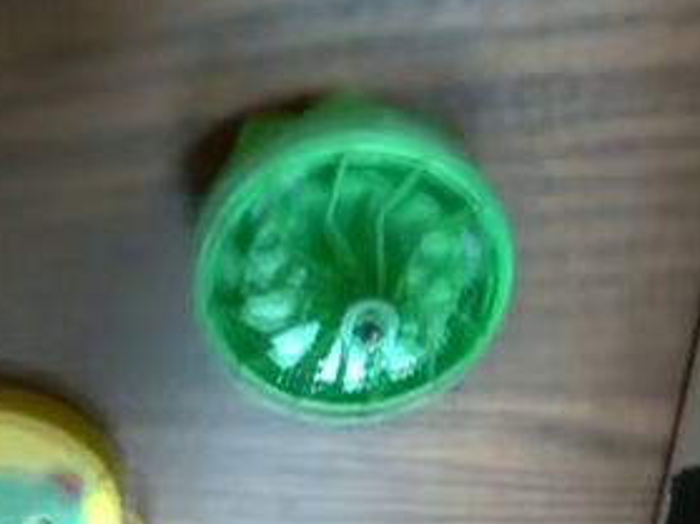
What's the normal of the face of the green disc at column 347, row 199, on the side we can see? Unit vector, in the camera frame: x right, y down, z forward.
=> (0.13, 0.42, -0.90)
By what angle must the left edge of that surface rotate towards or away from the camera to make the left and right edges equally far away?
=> Turn it away from the camera by 8 deg.
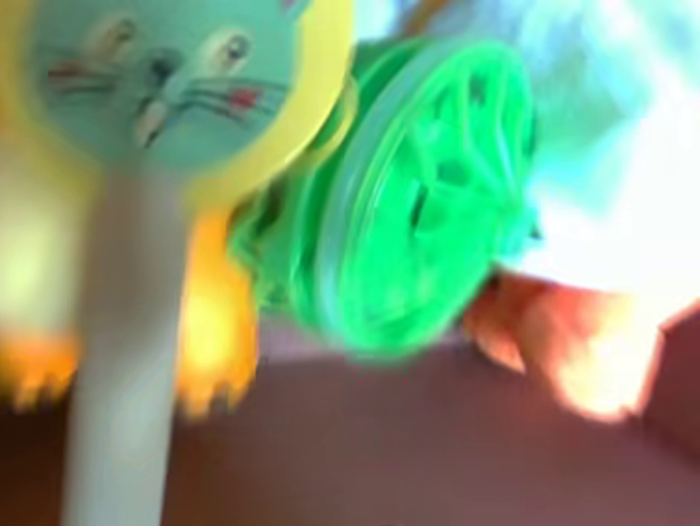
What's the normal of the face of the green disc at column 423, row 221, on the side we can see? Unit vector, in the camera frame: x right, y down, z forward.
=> (0.57, 0.33, -0.75)
